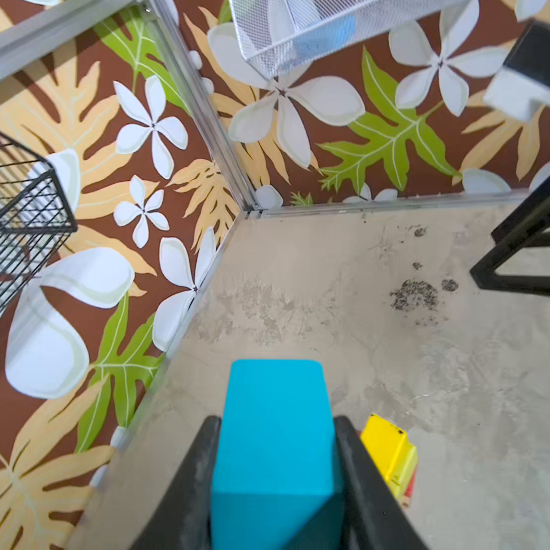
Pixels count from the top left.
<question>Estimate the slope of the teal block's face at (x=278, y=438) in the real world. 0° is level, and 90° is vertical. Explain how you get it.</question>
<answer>Normal (right, down, forward): [0.02, -0.89, -0.45]
Up: [-0.35, -0.62, -0.70]
Result: 30 deg</answer>
